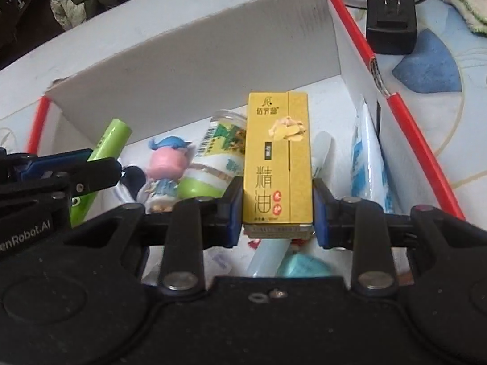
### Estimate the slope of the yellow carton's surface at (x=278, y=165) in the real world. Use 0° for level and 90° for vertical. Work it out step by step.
Normal (right, down, forward): x=-0.12, y=-0.35, z=-0.93
Up: x=-0.31, y=-0.41, z=-0.85
Result: 12 degrees

